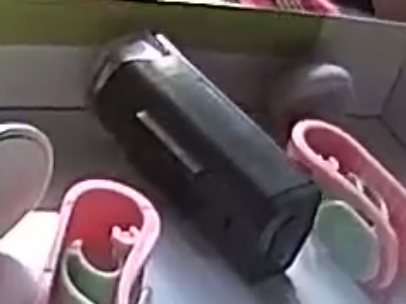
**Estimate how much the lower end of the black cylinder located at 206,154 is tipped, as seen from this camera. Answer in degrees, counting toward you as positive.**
28

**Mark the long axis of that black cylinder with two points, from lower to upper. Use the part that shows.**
305,257 and 105,54

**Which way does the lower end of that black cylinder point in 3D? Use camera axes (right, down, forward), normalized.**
x=0.62, y=0.63, z=-0.46

